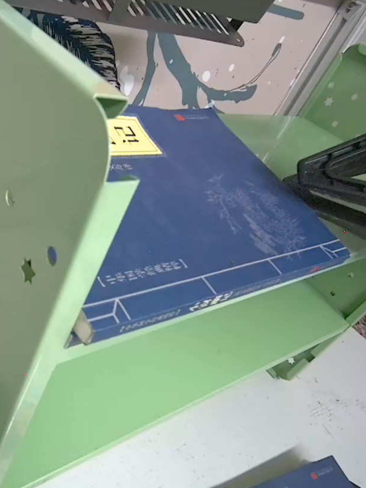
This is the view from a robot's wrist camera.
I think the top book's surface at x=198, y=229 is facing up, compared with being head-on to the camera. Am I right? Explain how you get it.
Normal (right, down, forward): x=0.51, y=-0.64, z=-0.57
Result: Yes.

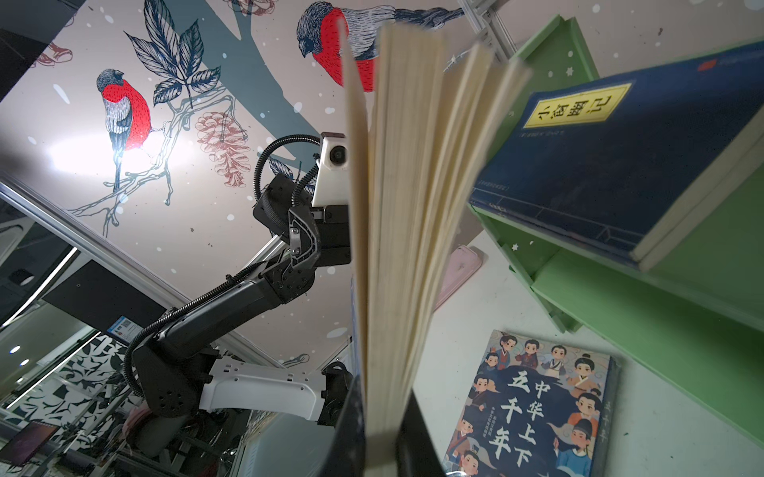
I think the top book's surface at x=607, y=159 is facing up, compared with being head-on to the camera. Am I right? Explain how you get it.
Normal (right, down, forward): x=-0.78, y=-0.54, z=-0.32
Result: Yes.

